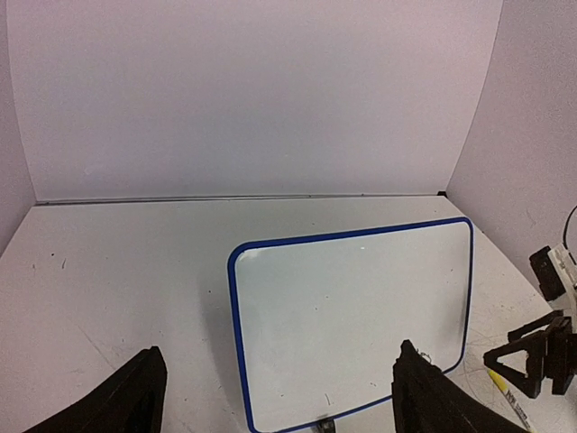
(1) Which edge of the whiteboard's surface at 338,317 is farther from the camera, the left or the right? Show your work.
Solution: Normal (right, down, forward): [0.34, 0.03, -0.94]
Result: Right
